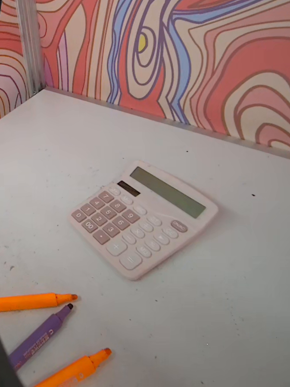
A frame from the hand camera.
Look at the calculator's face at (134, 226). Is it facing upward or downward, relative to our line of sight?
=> up
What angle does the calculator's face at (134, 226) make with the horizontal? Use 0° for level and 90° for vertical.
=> 8°
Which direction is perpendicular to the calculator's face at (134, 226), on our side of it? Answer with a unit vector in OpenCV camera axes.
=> x=-0.01, y=-0.63, z=-0.78
